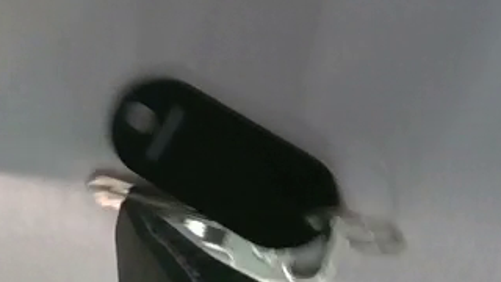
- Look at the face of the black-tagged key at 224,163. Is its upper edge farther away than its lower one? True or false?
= false
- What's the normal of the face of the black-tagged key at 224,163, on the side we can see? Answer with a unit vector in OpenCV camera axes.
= [-0.04, 0.36, -0.93]
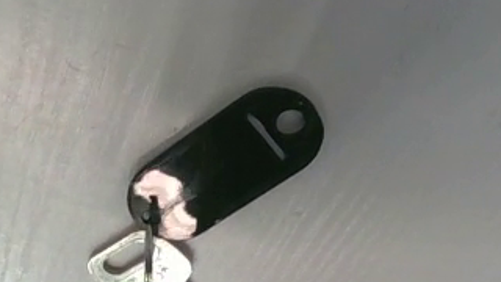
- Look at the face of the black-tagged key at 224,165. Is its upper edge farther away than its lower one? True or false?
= false
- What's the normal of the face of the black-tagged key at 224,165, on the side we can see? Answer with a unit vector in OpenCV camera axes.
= [0.01, 0.45, -0.89]
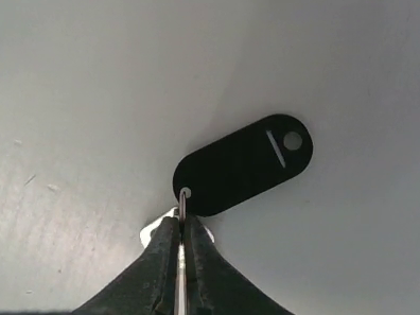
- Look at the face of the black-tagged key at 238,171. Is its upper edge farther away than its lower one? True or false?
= false
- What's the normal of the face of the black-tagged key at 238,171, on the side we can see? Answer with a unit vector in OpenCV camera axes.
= [-0.05, 0.15, -0.99]
